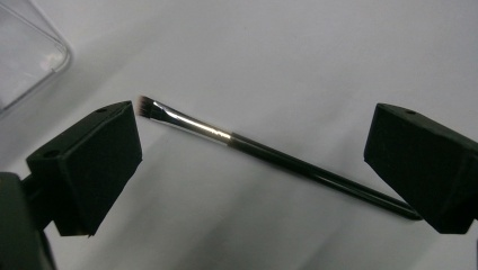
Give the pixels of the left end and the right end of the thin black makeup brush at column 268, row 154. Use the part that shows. column 137, row 103 and column 422, row 214
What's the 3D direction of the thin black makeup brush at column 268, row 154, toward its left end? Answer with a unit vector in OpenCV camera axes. (-0.93, -0.36, 0.03)
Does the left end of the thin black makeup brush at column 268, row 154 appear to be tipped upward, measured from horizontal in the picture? Yes
